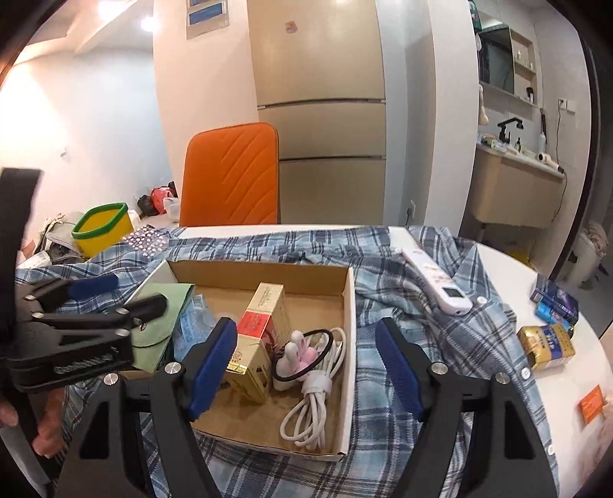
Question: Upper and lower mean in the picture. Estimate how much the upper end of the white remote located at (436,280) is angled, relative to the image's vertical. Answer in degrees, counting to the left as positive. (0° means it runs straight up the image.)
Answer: 39

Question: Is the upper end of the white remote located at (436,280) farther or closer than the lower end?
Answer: Farther

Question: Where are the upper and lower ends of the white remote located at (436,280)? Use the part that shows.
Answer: (407,245) and (464,315)

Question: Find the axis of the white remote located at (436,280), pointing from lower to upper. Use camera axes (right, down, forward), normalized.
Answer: [0.00, -0.41, 0.91]

